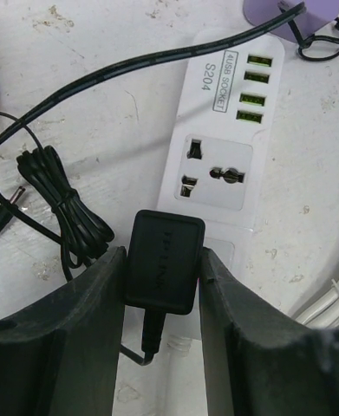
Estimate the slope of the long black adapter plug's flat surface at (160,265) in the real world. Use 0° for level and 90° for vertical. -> 15°.
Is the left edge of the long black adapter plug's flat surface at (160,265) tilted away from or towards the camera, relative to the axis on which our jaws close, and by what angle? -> 7° towards the camera.
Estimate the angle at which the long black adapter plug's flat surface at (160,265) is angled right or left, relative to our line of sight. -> 4° right.
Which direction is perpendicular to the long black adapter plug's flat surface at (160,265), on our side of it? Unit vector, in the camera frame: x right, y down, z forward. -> x=0.10, y=-0.28, z=-0.95
